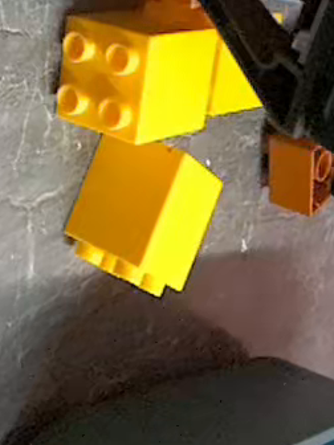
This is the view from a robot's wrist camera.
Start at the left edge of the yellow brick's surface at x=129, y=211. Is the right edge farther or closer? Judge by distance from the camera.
Closer
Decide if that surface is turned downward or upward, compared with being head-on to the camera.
Up
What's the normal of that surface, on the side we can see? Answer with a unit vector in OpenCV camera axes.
x=-0.40, y=-0.26, z=-0.88
